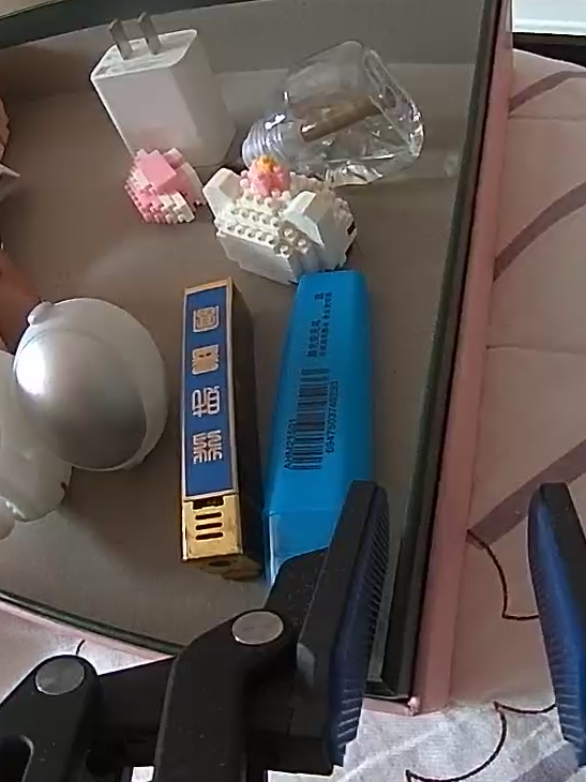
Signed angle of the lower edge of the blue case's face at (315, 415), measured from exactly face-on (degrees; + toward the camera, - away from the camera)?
30
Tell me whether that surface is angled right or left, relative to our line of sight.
Left
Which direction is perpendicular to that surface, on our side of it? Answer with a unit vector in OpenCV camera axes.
x=-0.27, y=-0.52, z=-0.81
